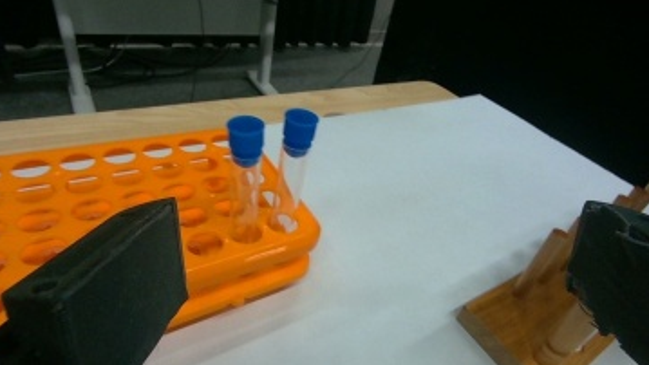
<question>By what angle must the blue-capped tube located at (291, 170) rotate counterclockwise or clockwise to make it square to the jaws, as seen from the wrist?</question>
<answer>Turn it 14° counterclockwise</answer>
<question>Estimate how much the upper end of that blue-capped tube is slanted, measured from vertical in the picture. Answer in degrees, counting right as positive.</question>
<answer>10</answer>
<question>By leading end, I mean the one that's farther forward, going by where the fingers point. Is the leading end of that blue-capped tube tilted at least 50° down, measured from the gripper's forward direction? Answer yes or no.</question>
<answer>Yes</answer>
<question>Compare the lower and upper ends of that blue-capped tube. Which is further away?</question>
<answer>Lower</answer>
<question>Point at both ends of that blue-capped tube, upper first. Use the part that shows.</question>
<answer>(302, 108) and (280, 231)</answer>
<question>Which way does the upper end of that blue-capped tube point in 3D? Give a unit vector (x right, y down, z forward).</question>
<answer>(0.19, -0.75, -0.63)</answer>
